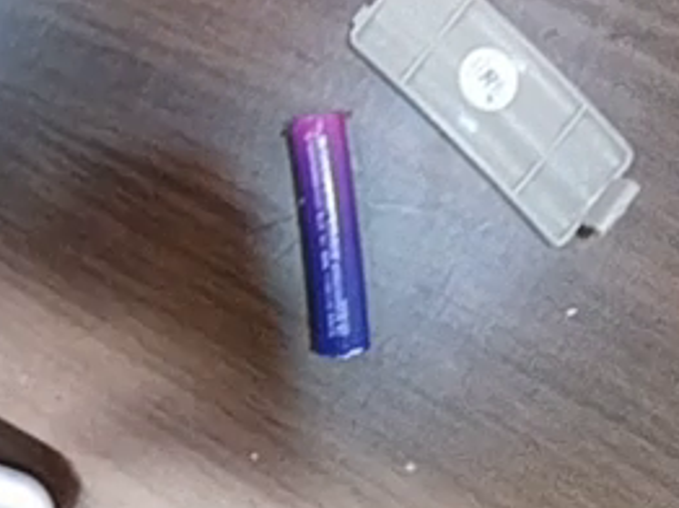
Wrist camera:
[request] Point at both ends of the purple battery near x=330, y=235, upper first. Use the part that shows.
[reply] x=312, y=114 and x=341, y=357
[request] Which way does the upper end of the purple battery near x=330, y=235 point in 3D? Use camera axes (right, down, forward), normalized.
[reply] x=-0.12, y=-0.99, z=-0.04
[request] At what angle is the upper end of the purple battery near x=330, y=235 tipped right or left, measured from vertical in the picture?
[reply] 7 degrees left
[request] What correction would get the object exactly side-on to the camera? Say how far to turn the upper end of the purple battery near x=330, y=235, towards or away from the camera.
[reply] turn it 1 degree away from the camera
